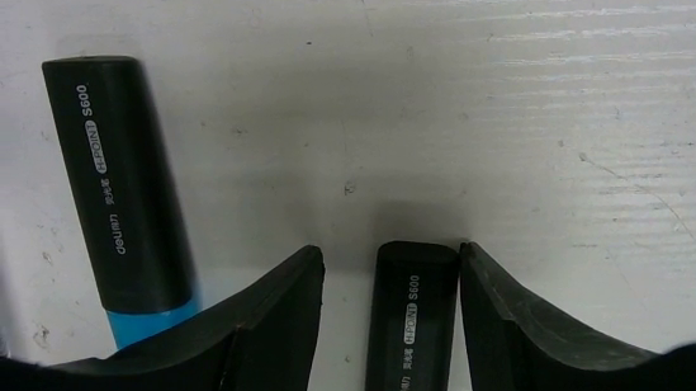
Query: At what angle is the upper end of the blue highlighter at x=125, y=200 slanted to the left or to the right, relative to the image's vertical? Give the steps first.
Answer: Ends: upper x=92, y=56; lower x=158, y=336
Result: 13 degrees to the left
